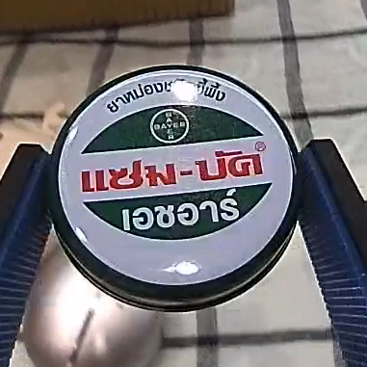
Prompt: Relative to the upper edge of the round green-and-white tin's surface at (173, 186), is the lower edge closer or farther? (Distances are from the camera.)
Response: Closer.

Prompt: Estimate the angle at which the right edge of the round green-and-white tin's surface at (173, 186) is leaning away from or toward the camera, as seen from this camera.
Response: 0°.

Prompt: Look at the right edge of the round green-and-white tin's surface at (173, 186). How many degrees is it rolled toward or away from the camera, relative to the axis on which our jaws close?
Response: 0°.

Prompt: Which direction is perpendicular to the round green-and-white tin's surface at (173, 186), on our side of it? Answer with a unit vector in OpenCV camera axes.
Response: (0.01, -0.36, -0.93)

